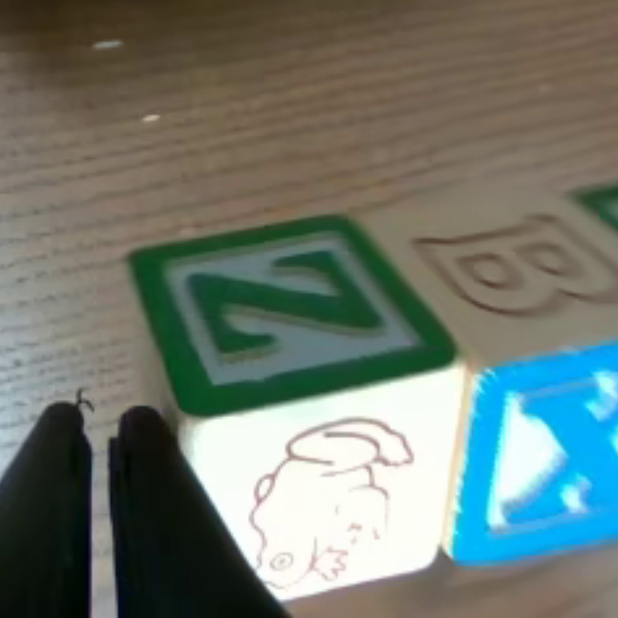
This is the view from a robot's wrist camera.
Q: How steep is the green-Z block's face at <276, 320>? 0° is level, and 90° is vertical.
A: 79 deg
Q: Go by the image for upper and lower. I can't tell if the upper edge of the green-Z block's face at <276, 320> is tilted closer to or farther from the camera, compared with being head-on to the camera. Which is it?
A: Farther
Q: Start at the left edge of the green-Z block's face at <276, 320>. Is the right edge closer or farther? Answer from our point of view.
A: Farther
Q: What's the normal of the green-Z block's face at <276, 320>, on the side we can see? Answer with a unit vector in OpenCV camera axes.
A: (0.12, -0.77, -0.63)
